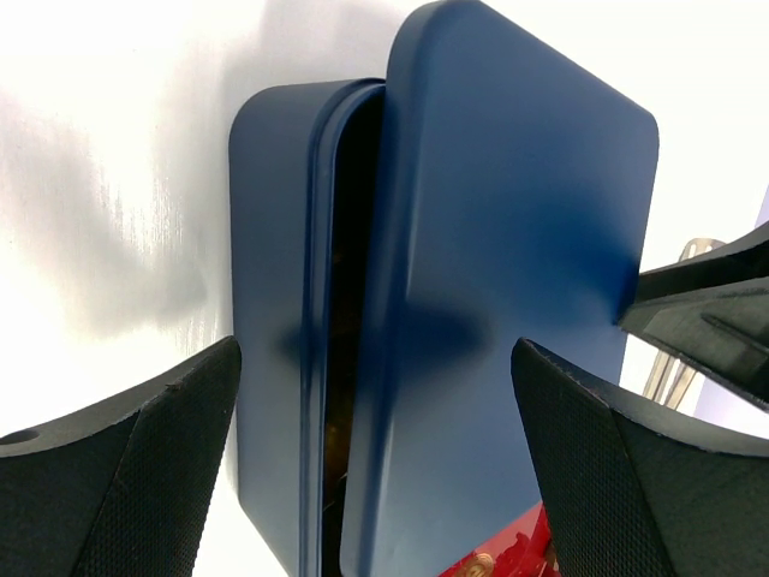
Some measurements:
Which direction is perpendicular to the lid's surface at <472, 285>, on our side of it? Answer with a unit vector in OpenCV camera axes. [0.65, 0.24, -0.72]
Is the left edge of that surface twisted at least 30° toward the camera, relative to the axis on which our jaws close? yes
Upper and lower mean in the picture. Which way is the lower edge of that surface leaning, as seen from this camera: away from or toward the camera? away from the camera
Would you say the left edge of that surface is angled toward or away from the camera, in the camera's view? toward the camera
